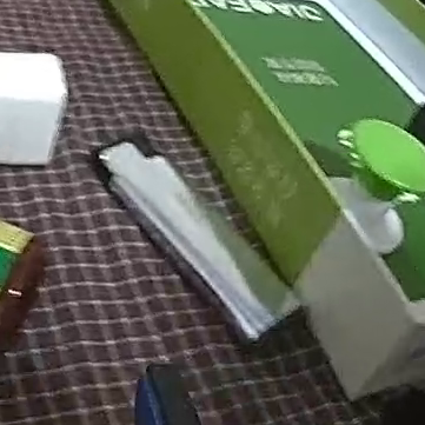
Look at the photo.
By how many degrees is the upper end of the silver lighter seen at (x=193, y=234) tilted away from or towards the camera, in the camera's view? Away from the camera by 22 degrees.
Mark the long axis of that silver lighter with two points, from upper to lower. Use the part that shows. (x=109, y=142) and (x=275, y=328)
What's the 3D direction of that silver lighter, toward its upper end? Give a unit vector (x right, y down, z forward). (-0.64, -0.68, 0.36)
